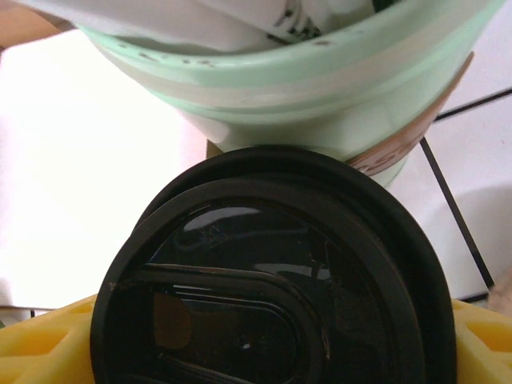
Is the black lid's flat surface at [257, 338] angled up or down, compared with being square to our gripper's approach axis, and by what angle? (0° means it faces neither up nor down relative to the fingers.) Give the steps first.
Normal (right, down, forward): [-0.27, -0.11, -0.95]
Fingers: [0.00, -0.44, 0.90]
Result: 33° up
